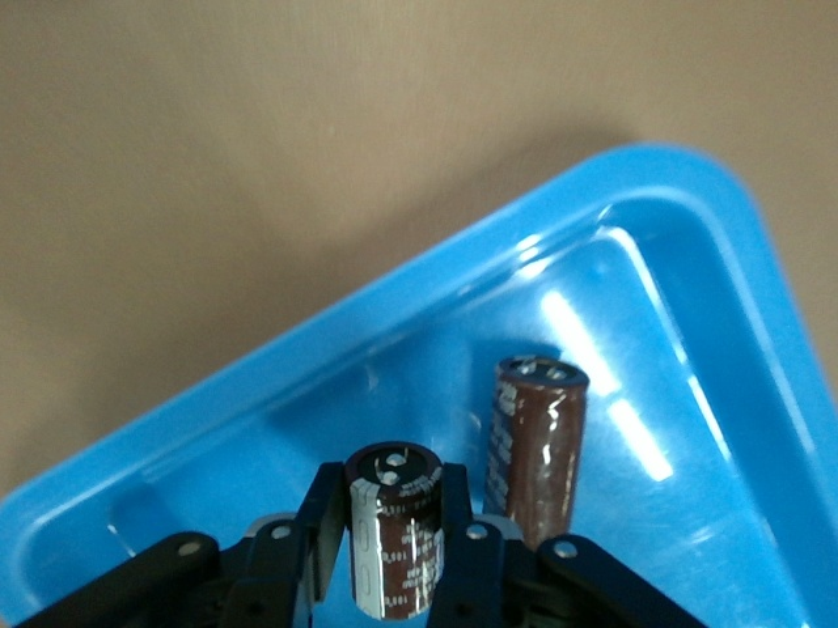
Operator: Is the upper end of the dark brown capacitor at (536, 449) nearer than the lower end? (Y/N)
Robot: Y
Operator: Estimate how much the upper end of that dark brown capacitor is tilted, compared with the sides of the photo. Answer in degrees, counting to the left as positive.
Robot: -5
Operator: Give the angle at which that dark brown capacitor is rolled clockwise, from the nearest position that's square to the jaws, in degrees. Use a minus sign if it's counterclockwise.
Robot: 3
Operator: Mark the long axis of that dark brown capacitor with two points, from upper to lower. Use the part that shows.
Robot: (545, 357) and (527, 547)
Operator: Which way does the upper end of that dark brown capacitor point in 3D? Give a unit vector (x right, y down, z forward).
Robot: (0.03, -0.98, -0.21)
